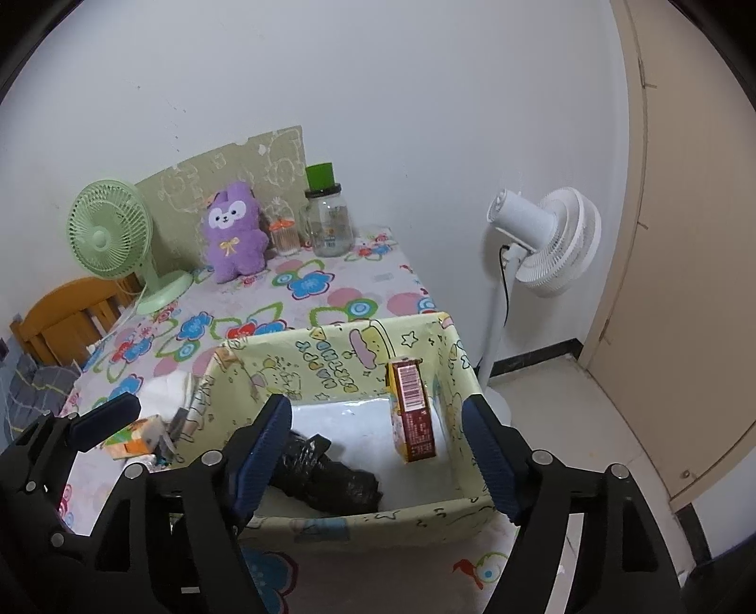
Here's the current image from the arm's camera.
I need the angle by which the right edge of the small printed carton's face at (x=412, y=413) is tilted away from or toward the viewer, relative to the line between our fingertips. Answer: Away from the viewer by 1 degree
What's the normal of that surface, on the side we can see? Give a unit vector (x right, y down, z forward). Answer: x=0.03, y=-0.17, z=-0.98
